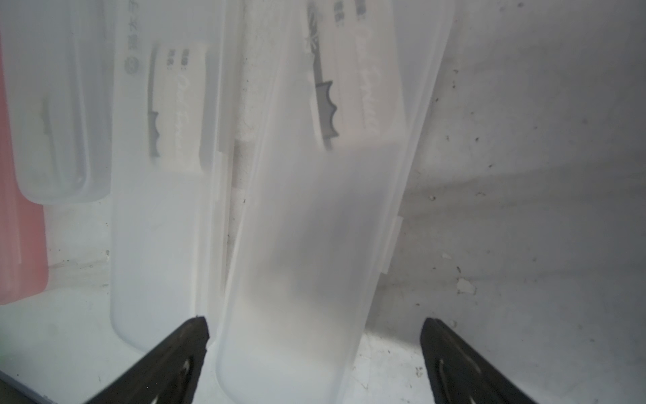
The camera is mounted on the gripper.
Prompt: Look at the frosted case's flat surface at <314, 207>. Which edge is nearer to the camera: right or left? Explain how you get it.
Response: Normal (right, down, forward): (-0.20, 0.08, -0.98)
Result: Right.

